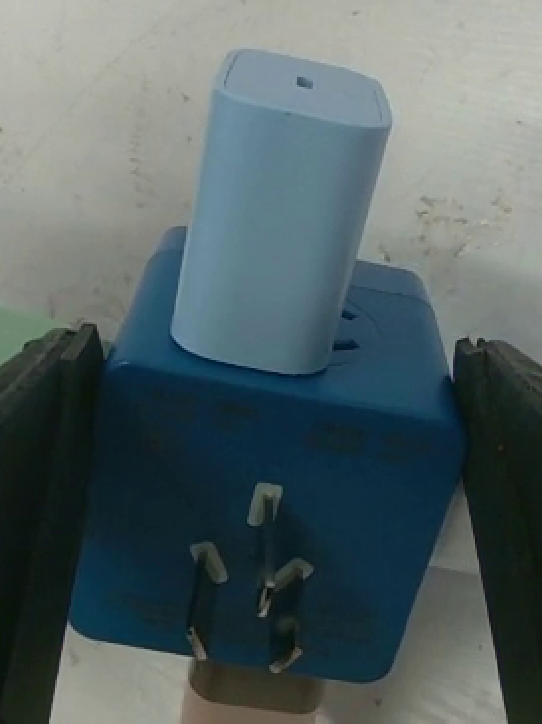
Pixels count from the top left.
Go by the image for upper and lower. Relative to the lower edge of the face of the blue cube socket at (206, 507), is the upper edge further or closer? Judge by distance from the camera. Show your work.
Normal (right, down, forward): x=-0.03, y=0.49, z=-0.87
Result: closer

